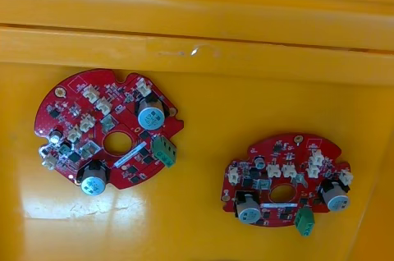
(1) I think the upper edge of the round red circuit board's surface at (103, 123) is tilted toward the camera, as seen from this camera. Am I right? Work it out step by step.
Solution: Normal (right, down, forward): x=0.17, y=0.51, z=-0.84
Result: yes
